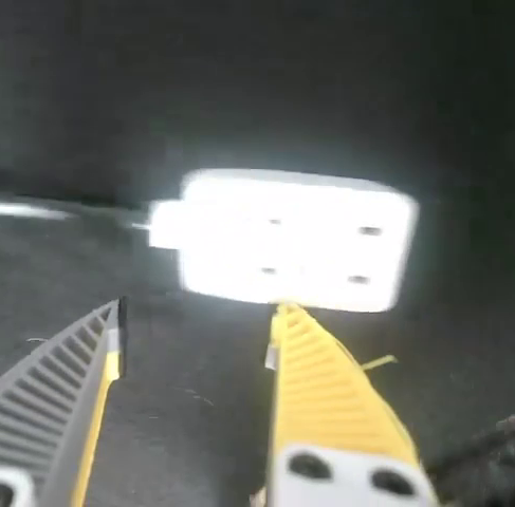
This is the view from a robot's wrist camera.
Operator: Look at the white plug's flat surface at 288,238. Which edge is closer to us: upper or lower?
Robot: upper
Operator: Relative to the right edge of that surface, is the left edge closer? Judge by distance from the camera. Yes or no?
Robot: yes
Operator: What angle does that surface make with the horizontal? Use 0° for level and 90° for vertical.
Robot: 2 degrees
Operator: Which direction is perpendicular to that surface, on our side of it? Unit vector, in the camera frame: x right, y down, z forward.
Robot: [0.17, 0.51, -0.84]
